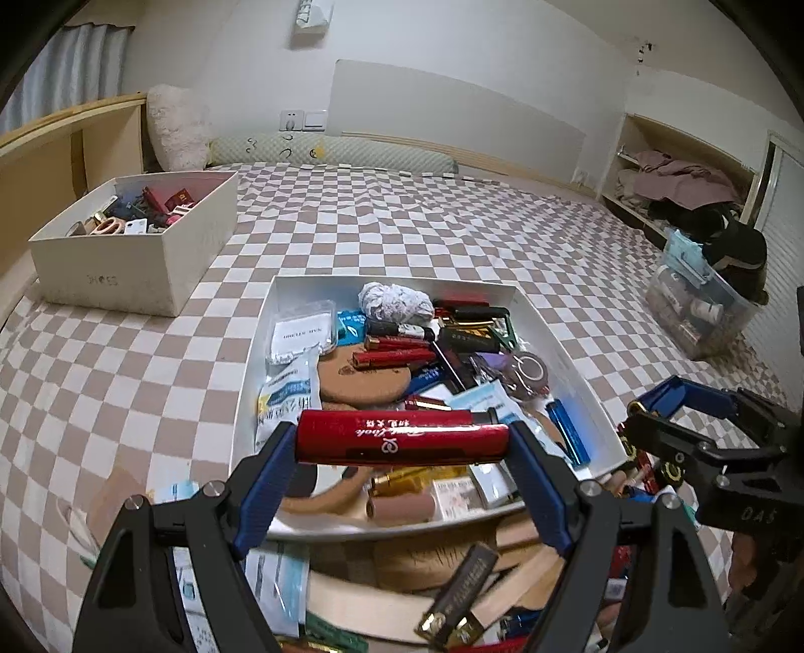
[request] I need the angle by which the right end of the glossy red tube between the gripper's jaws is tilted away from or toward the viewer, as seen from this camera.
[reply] 2 degrees away from the viewer
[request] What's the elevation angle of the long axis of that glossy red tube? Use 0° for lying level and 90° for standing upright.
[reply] 9 degrees
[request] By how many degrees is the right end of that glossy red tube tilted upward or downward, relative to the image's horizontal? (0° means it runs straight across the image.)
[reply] 1 degree upward
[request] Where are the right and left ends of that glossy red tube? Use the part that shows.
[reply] [508, 434] and [296, 436]
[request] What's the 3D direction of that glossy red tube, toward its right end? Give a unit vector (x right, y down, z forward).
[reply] [1.00, 0.00, 0.02]
